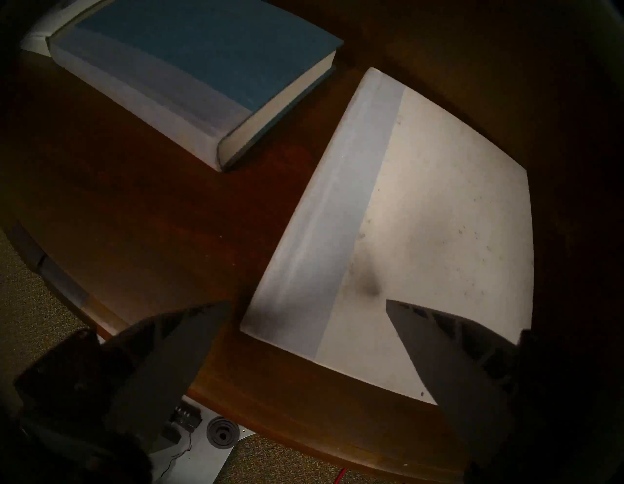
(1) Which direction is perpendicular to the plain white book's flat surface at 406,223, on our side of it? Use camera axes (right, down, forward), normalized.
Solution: [0.22, -0.28, -0.93]
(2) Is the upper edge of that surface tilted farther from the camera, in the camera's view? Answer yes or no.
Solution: yes
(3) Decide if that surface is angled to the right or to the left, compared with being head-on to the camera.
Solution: right
